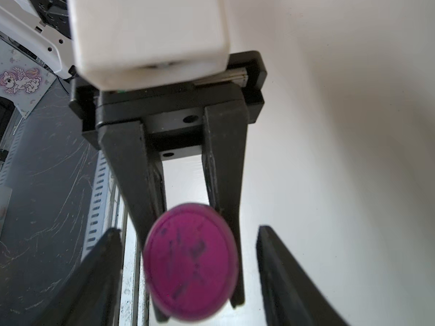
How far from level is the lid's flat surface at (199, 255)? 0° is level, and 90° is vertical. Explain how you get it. Normal (right, down, forward): x=0.06, y=0.03, z=-1.00
Up: x=-0.40, y=-0.31, z=-0.86
Result: 34 degrees.
